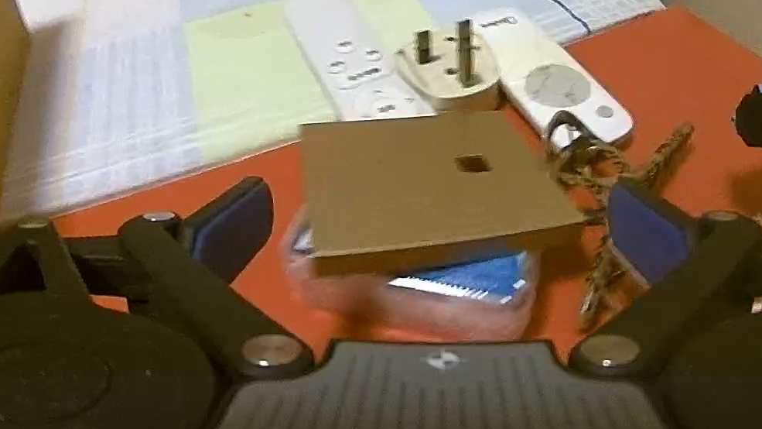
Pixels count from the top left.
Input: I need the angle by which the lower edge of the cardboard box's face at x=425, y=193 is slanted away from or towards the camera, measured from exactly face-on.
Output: 53° towards.
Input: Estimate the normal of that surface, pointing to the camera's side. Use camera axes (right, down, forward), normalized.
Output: x=-0.01, y=-0.78, z=-0.63
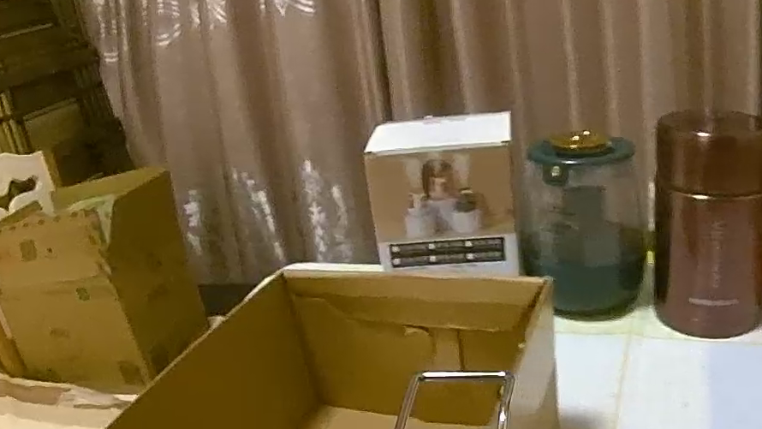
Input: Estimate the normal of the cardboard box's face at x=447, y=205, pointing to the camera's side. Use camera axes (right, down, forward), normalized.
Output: x=-0.18, y=0.33, z=-0.93
